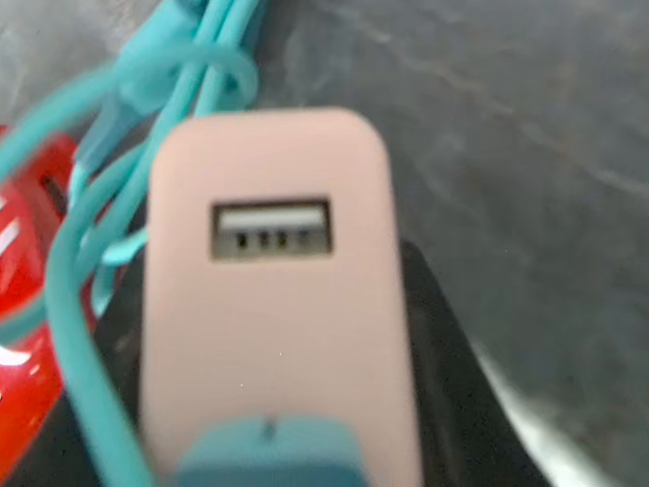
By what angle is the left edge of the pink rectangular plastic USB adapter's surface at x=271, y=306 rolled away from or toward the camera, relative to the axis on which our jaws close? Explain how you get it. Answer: Normal (right, down, forward): x=0.07, y=0.00, z=-1.00
Line between the fingertips: x=1.00, y=-0.01, z=0.07
Result: 0 deg.
